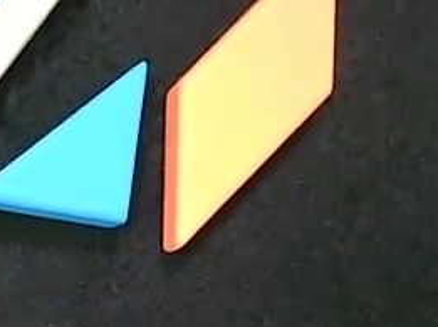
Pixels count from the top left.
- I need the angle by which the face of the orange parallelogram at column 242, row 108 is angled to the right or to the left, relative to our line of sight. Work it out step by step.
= Normal (right, down, forward): x=0.44, y=-0.15, z=-0.89
Result: Right by 28 degrees.
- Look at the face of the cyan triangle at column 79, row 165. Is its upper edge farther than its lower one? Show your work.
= Normal (right, down, forward): x=0.42, y=-0.20, z=-0.89
Result: Yes.
